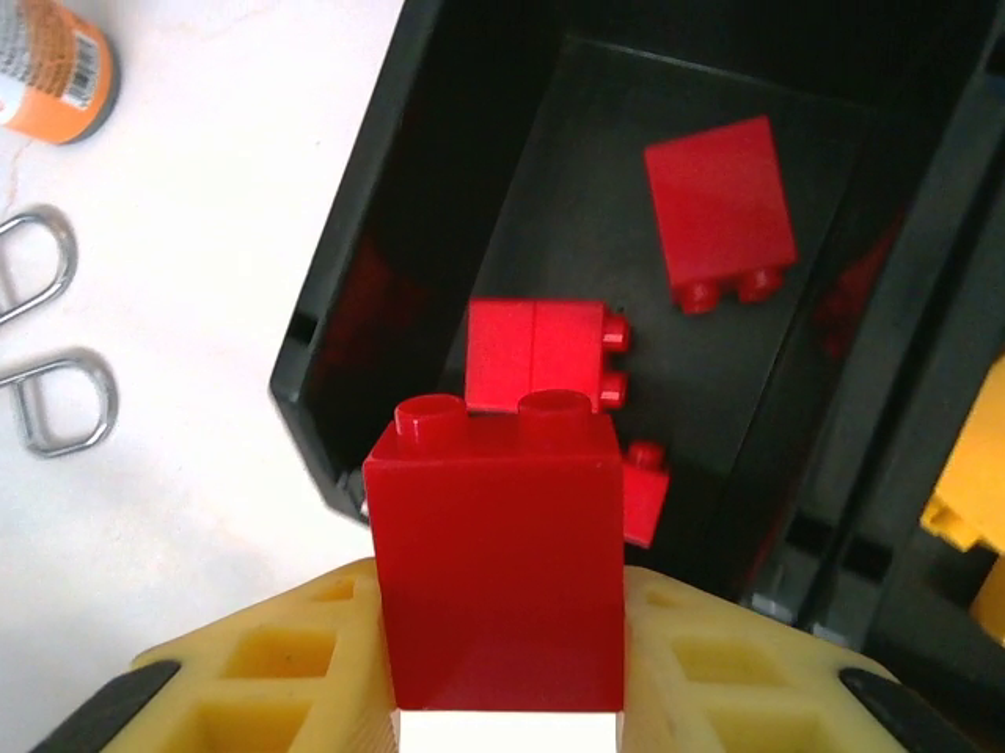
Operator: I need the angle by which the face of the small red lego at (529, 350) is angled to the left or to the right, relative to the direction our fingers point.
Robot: 17° left
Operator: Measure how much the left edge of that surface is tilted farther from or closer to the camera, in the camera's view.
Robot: 13° farther
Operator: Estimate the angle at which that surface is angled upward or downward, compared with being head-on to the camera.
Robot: 3° up
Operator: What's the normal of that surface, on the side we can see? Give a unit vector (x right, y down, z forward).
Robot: x=-0.26, y=-0.02, z=-0.96
